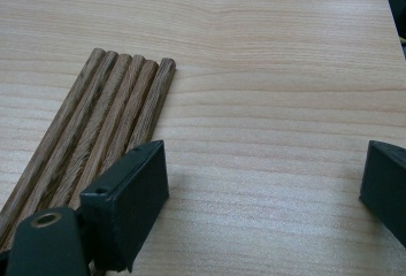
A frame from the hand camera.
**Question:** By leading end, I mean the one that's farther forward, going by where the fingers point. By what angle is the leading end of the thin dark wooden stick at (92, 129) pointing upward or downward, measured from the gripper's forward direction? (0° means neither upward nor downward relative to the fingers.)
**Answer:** Upward by 44 degrees

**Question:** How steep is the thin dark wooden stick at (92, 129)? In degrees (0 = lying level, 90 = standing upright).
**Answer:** 0 degrees

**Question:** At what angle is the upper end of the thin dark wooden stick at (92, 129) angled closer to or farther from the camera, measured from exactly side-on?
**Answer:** Farther from the camera by 23 degrees

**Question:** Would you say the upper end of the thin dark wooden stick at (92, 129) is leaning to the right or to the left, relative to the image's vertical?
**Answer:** To the right

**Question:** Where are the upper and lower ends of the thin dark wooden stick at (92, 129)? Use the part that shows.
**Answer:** (127, 54) and (52, 213)

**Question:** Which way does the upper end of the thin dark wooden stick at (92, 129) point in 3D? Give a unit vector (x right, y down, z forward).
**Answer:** (0.20, -0.88, 0.44)

